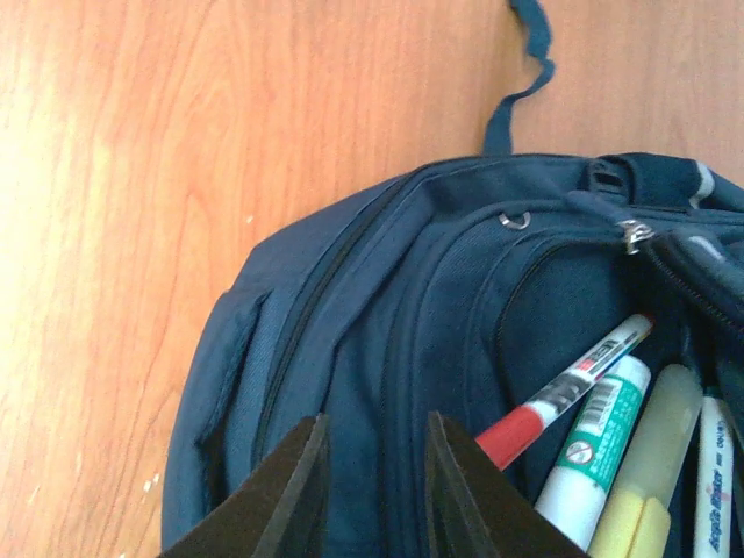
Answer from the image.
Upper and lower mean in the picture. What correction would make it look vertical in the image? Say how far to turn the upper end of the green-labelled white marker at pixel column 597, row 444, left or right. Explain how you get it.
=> Ends: upper column 632, row 356; lower column 559, row 535
Result: Turn it 22 degrees left
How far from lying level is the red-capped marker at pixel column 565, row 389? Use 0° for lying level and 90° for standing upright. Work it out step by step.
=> Ends: left column 489, row 458; right column 645, row 317
Axis, right to left (right, down, forward): (-0.75, 0.31, -0.58)
Up: (0.42, -0.01, -0.91)
Result: 12 degrees
